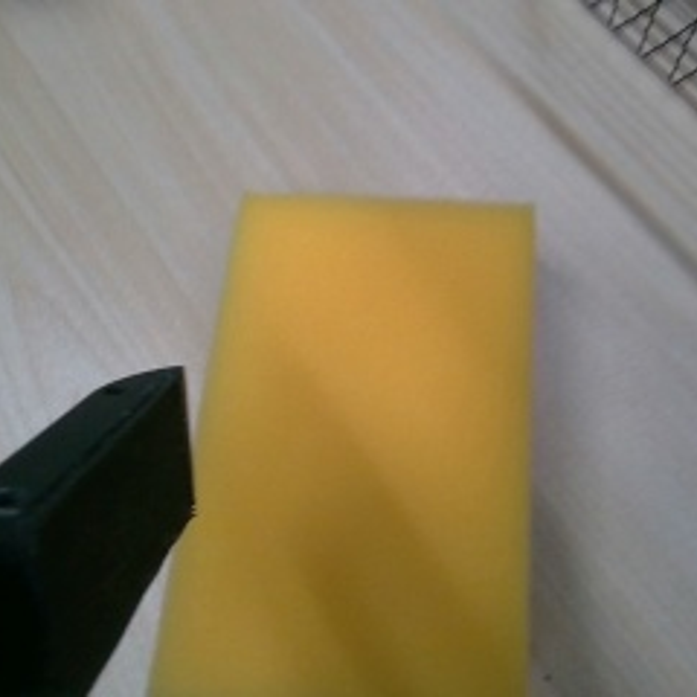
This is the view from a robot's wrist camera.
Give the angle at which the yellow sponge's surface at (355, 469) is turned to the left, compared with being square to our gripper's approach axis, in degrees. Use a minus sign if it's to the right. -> 4
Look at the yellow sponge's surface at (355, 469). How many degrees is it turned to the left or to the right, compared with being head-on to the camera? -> 7 degrees to the left.
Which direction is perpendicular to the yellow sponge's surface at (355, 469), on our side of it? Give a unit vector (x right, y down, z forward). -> [-0.13, -0.30, -0.95]
